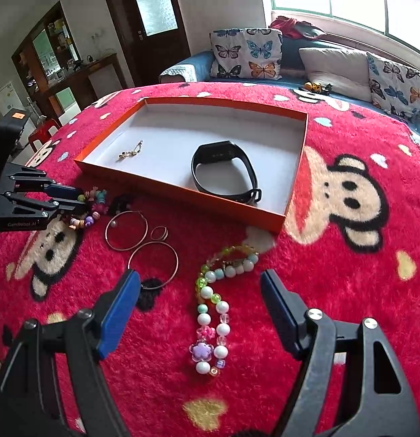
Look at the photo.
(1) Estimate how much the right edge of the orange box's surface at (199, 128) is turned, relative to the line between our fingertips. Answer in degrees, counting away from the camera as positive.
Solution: -10
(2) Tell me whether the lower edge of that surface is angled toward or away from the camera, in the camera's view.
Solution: toward
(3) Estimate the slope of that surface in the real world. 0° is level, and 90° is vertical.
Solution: 2°
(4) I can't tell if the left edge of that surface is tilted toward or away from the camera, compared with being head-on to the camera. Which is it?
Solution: away
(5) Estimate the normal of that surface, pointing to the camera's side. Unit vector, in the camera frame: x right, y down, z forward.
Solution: (-0.14, -0.54, -0.83)
